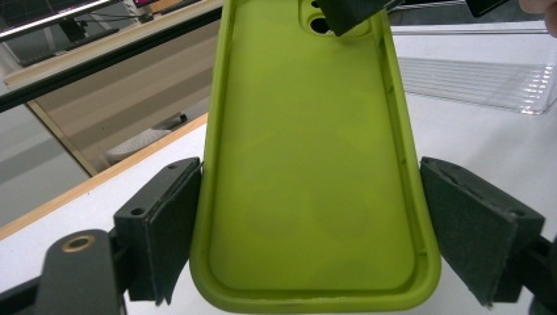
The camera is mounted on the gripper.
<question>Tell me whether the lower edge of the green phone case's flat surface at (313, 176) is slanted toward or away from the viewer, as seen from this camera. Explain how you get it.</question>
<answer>Normal (right, down, forward): [0.01, -0.39, -0.92]
Result: Toward.</answer>
